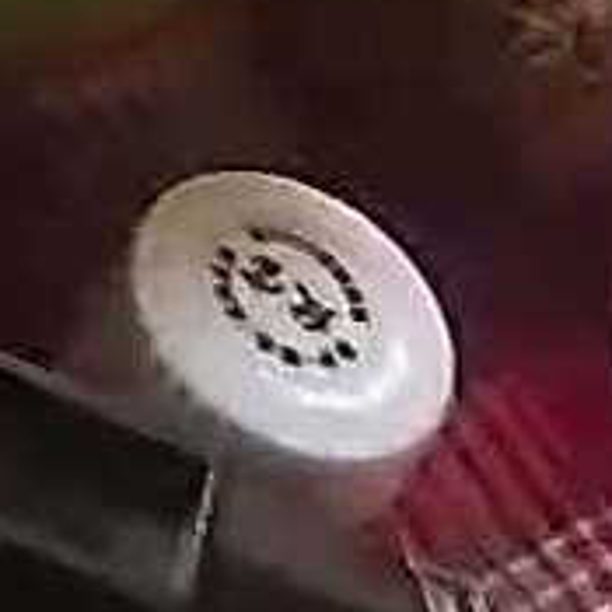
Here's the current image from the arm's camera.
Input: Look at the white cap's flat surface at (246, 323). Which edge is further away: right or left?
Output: Right.
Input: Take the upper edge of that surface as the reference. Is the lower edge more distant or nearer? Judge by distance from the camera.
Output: Nearer.
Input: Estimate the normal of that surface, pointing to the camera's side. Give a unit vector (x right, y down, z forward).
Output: x=0.42, y=-0.63, z=-0.66
